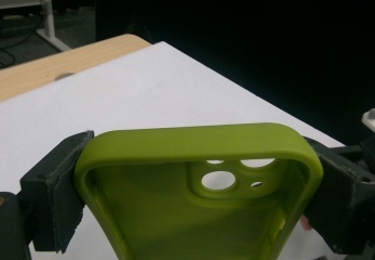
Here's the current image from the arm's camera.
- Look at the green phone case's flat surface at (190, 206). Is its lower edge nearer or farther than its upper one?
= farther
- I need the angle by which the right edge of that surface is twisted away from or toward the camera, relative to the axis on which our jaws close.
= toward the camera by 1 degree
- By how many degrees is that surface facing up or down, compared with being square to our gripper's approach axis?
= down by 18 degrees
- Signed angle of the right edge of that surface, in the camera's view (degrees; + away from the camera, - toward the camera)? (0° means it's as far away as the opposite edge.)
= 6
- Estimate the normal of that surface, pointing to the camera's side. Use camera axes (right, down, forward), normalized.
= (0.06, 0.58, -0.82)
